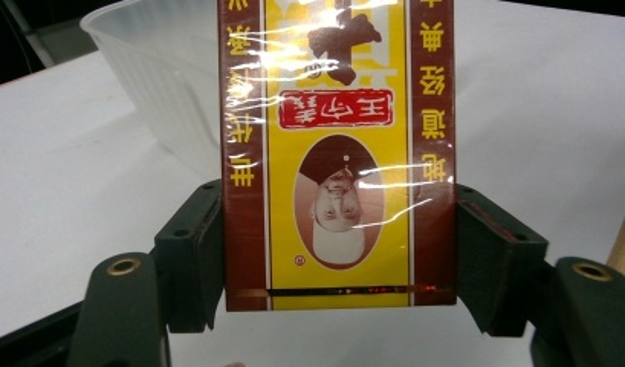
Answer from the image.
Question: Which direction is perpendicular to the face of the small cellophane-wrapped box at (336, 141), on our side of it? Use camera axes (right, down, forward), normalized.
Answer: [0.03, 0.12, -0.99]

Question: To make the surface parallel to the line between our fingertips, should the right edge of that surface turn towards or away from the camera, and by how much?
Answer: 0 degrees.

